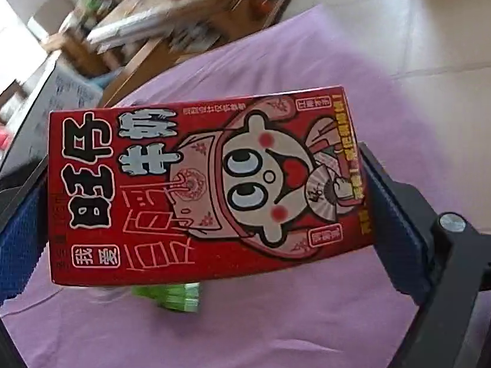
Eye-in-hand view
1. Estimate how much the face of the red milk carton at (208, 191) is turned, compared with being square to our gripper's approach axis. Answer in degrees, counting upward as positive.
44
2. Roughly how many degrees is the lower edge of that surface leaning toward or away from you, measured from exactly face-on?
Toward by 7°
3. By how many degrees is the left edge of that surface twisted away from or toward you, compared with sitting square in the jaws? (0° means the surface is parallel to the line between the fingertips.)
Toward by 2°
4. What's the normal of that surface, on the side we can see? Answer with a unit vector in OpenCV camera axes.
(0.14, -0.15, -0.98)
